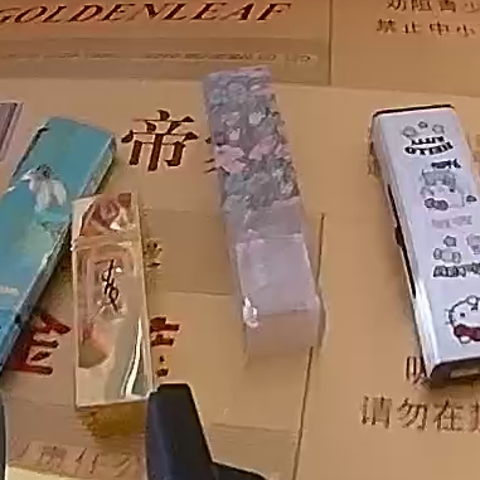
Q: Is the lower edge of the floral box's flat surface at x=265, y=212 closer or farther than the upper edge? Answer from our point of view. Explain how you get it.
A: Normal (right, down, forward): x=-0.18, y=-0.52, z=-0.84
Result: closer
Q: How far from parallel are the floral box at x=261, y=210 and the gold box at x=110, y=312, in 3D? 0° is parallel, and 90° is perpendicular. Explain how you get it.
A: Ends: lower x=284, y=355; upper x=234, y=67
Axis, upper to lower (right, down, forward): x=0.12, y=0.83, z=-0.54
Other ends: upper x=105, y=195; lower x=115, y=429
Other axis, lower to upper: x=-0.15, y=-0.78, z=0.61
Result: 5 degrees
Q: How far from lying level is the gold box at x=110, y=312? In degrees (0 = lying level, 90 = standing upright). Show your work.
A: Ends: upper x=105, y=195; lower x=115, y=429
Axis, lower to upper (right, down, forward): x=-0.15, y=-0.78, z=0.61
Up: x=-0.06, y=-0.60, z=-0.80
Result: 0 degrees
